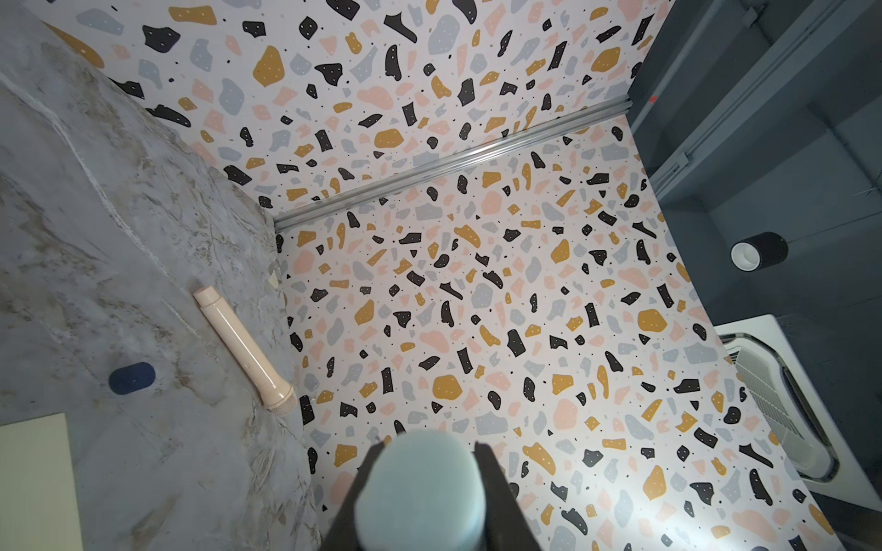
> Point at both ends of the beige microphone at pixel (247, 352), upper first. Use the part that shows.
(201, 288) and (290, 412)
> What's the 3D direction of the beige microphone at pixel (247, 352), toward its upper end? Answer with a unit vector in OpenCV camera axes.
(-0.32, -0.86, -0.38)
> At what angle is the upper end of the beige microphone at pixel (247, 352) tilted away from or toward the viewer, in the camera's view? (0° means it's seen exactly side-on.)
Toward by 19°
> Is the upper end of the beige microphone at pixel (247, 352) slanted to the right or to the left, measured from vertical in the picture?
Left
